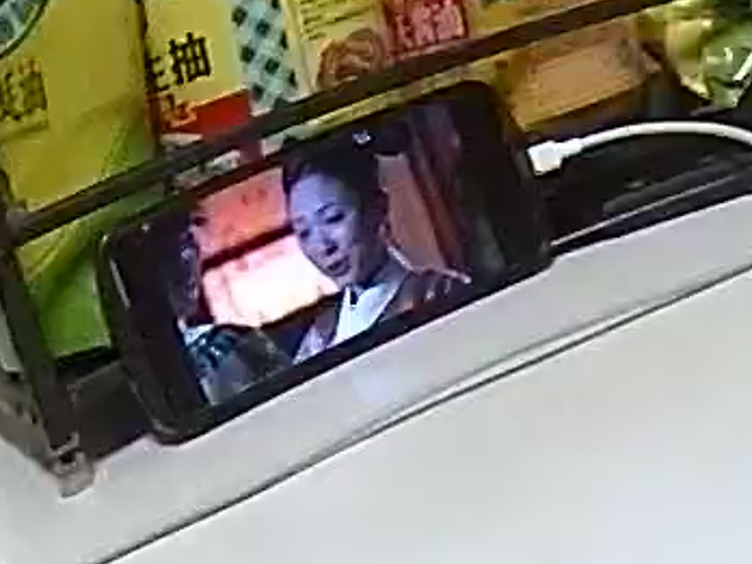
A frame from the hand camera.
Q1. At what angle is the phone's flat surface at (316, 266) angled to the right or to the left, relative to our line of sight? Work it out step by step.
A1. Normal (right, down, forward): [0.27, -0.21, -0.94]
Result: 14° right

